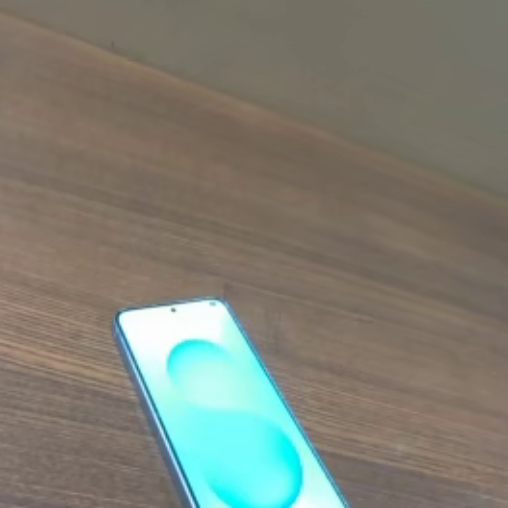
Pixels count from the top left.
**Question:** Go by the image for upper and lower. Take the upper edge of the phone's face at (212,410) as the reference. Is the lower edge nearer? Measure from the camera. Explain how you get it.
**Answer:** Normal (right, down, forward): x=0.36, y=-0.73, z=-0.59
Result: yes

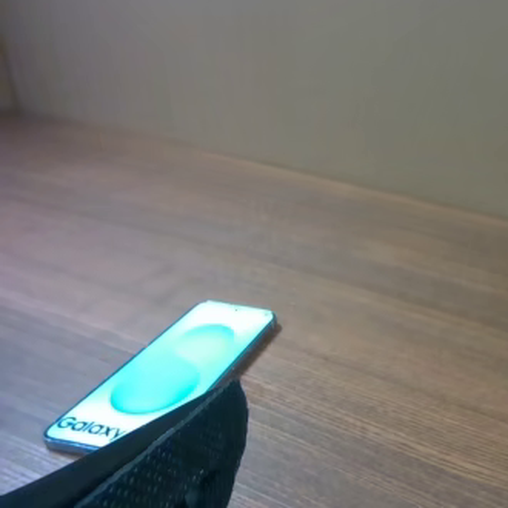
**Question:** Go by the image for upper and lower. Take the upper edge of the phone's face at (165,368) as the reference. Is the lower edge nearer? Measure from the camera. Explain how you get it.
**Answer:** Normal (right, down, forward): x=-0.10, y=-0.88, z=-0.47
Result: yes

